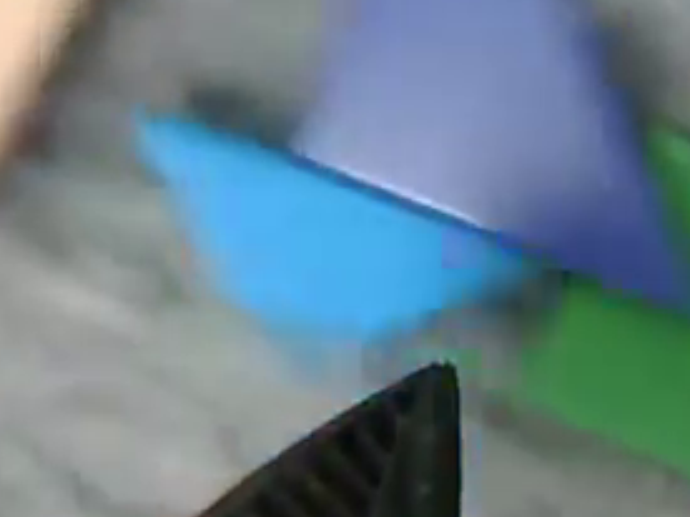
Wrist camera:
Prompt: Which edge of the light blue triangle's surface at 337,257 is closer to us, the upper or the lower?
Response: the upper edge

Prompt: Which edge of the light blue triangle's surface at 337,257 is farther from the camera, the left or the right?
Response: the left edge

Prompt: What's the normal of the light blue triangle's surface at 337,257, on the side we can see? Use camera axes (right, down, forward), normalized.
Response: [-0.13, 0.29, -0.95]

